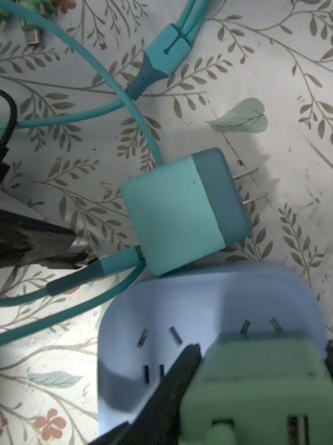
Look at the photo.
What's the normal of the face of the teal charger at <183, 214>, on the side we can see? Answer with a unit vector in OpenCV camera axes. x=-0.29, y=-0.01, z=-0.96
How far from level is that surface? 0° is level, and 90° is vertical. 5 degrees.
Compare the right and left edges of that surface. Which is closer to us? The right edge.
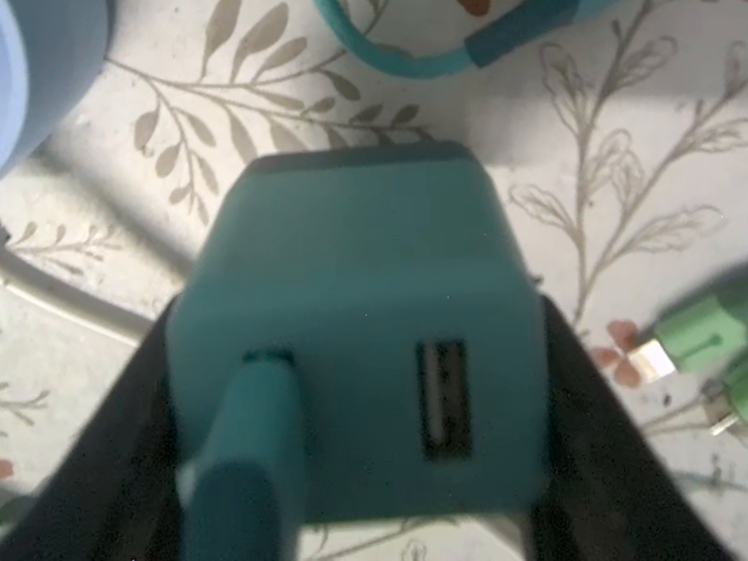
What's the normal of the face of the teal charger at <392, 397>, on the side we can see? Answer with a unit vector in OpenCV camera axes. x=-0.03, y=0.51, z=-0.86
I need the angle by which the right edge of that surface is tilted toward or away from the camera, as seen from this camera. 1 degree toward the camera.
